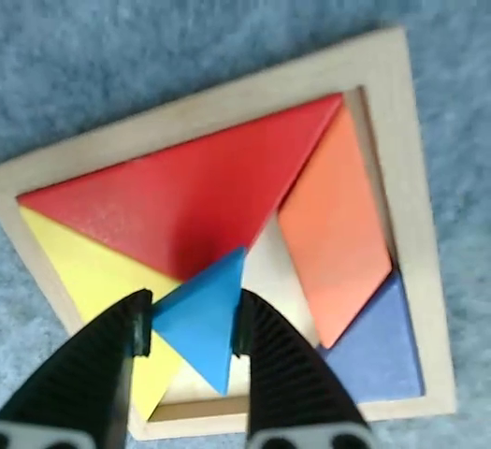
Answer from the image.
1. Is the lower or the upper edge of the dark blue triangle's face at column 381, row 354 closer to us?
The upper edge.
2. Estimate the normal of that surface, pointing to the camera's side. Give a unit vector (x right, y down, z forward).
[-0.06, 0.46, -0.89]
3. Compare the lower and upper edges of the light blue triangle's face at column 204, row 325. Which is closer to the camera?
The upper edge.
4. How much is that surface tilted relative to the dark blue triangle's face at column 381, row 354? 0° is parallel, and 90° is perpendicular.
11 deg.
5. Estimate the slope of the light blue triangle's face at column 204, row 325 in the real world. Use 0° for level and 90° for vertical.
11 deg.
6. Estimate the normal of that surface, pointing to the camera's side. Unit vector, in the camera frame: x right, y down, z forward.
[0.07, 0.34, -0.94]
